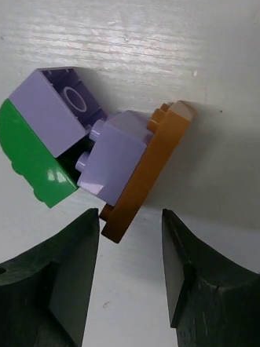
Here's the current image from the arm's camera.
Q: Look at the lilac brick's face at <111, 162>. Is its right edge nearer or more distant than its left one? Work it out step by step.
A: Normal (right, down, forward): x=-0.26, y=0.29, z=-0.92
Result: Nearer
